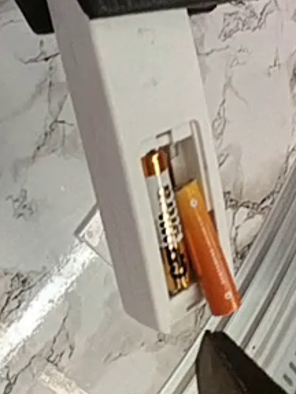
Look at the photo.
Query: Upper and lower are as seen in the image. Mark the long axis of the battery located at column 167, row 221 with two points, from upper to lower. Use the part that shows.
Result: column 153, row 150 and column 181, row 293
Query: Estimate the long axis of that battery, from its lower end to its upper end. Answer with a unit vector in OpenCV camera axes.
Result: x=-0.20, y=-0.93, z=-0.30
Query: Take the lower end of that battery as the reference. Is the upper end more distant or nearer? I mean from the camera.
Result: nearer
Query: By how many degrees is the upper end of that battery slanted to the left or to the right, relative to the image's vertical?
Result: to the left by 11°
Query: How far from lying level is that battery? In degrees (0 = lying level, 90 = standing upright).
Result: 13°
